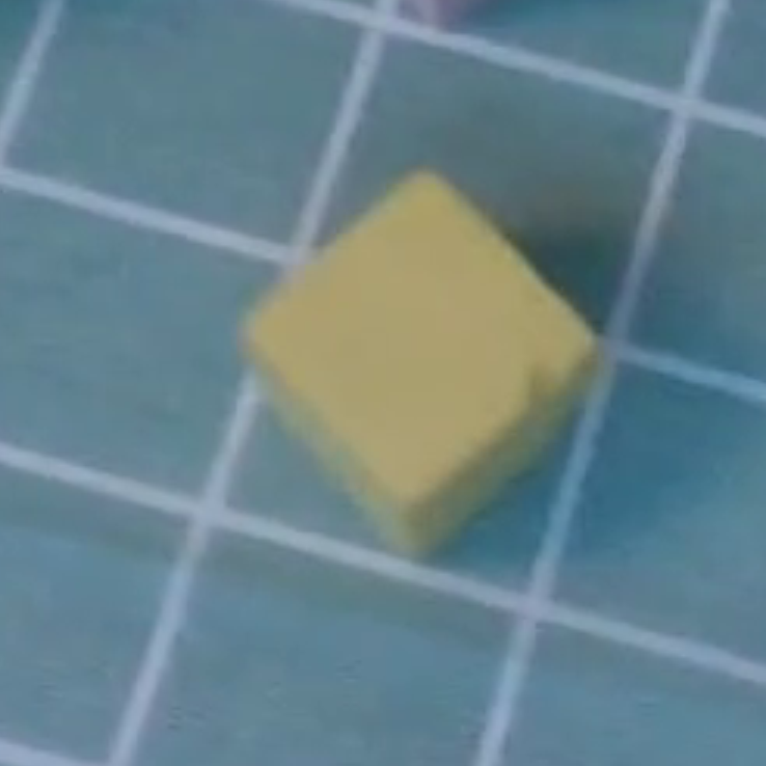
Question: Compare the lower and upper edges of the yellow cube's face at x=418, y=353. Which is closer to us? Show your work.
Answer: Normal (right, down, forward): (-0.04, -0.27, -0.96)
Result: the lower edge

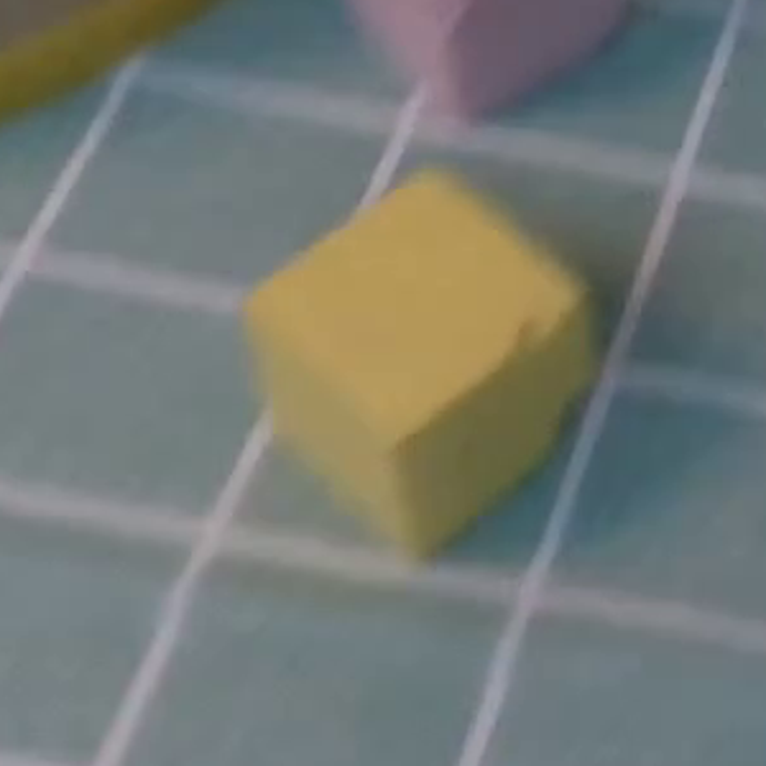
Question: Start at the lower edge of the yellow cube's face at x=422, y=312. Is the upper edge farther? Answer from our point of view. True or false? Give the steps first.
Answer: Normal (right, down, forward): (-0.11, -0.52, -0.85)
Result: true

